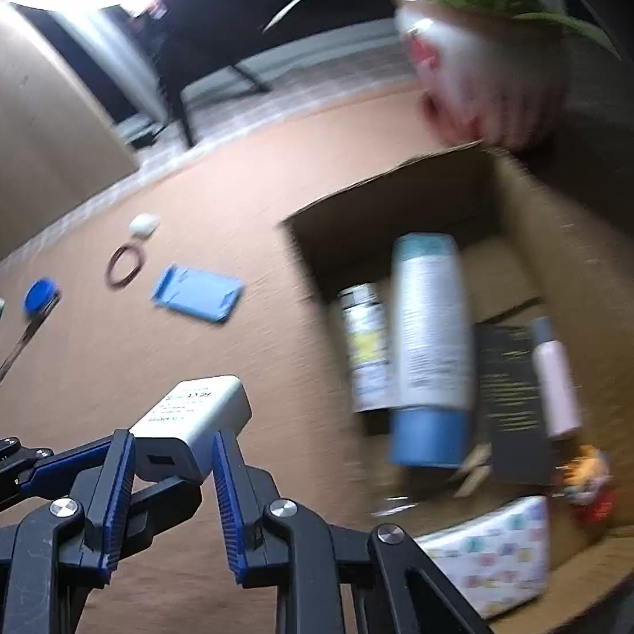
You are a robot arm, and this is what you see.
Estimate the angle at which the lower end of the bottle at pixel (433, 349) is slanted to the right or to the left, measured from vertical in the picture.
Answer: To the right by 2°
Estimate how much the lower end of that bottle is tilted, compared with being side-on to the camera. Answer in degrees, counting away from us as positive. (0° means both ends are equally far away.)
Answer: -25
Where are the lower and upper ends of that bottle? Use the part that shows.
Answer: (428, 466) and (419, 232)
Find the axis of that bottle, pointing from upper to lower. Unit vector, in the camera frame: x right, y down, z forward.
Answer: (-0.07, 0.89, -0.45)
